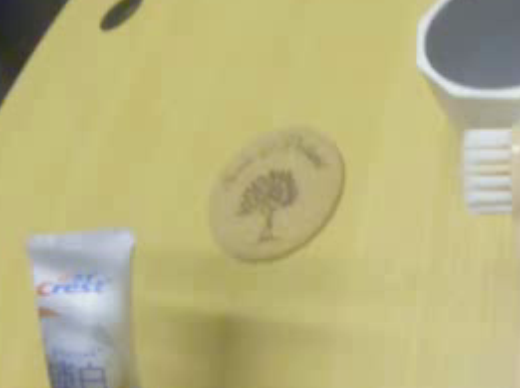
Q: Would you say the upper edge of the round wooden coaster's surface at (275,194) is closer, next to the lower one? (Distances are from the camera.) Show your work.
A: Normal (right, down, forward): (-0.51, -0.49, -0.71)
Result: No.
